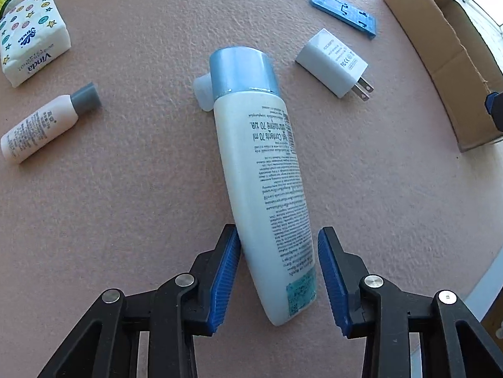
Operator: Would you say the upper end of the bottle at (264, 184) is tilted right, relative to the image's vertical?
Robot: no
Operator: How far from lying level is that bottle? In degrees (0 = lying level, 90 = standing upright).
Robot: 9 degrees
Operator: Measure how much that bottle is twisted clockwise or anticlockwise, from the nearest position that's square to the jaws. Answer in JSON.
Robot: {"direction": "anticlockwise", "degrees": 13}
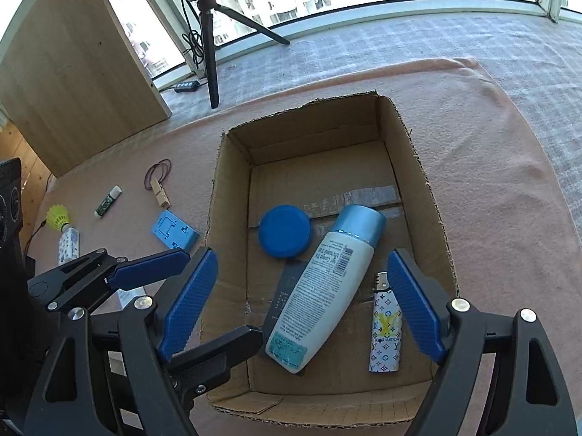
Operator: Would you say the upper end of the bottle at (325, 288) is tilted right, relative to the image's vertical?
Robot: yes
